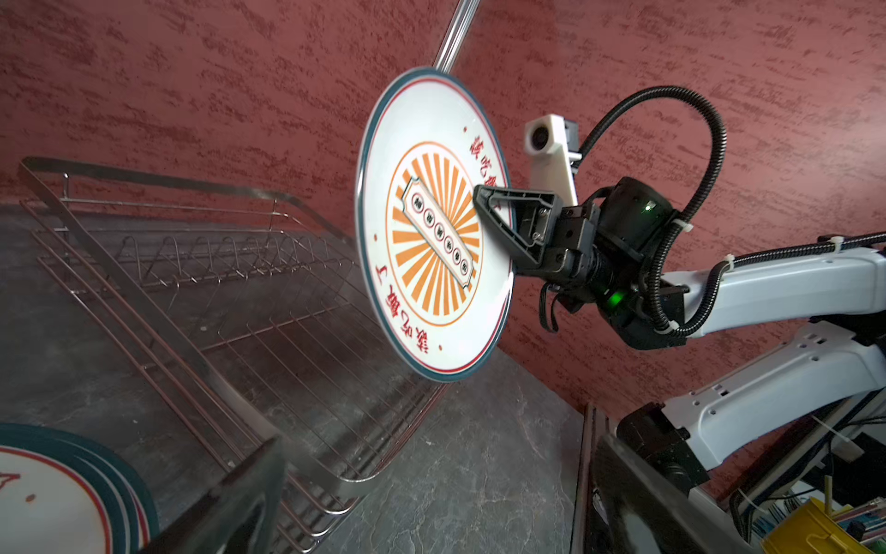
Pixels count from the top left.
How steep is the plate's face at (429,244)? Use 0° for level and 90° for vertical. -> 57°.
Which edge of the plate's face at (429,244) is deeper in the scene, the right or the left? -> Right.
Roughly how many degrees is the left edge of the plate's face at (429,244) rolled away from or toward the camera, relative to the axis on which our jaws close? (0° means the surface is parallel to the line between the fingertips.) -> Toward by 54°.
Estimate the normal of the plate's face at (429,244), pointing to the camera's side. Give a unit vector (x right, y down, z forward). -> x=0.82, y=0.00, z=-0.57
